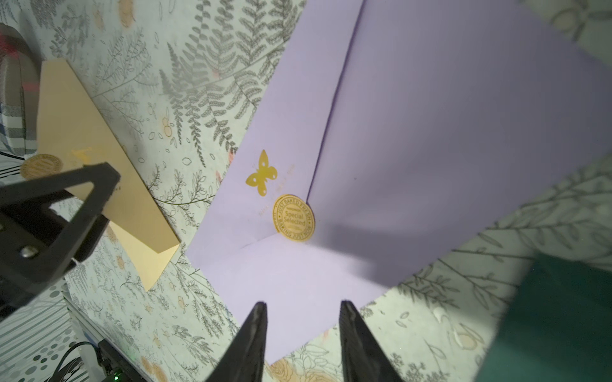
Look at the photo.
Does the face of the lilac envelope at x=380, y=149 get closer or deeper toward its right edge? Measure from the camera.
Closer
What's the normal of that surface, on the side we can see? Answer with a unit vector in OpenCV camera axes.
(-0.47, 0.24, -0.85)
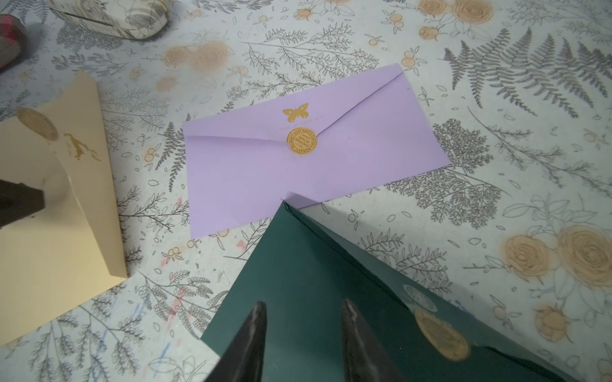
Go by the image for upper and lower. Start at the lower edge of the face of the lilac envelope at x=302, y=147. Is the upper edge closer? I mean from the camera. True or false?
False
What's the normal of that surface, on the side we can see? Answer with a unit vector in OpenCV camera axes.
(-0.07, -0.34, -0.94)
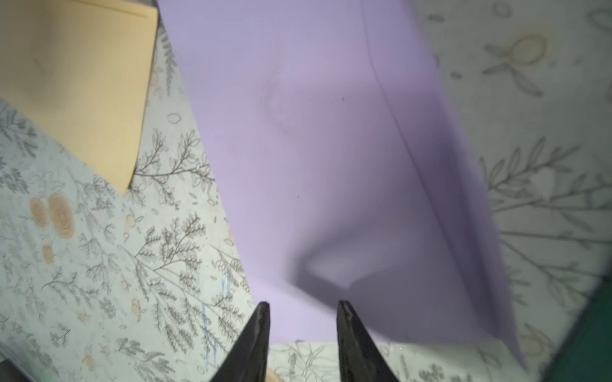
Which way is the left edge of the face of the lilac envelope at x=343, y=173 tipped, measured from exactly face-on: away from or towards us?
Away from us
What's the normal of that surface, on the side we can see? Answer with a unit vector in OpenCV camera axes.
(-0.35, 0.16, -0.92)
